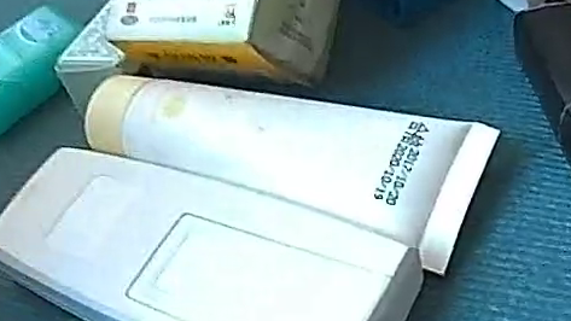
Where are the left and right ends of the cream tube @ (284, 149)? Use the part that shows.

(88, 103) and (480, 203)

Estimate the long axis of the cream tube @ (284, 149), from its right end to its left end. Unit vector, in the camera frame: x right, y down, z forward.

x=-0.87, y=-0.23, z=0.44

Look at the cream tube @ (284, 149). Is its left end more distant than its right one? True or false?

true

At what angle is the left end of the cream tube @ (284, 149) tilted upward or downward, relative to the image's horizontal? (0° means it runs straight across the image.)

14 degrees upward

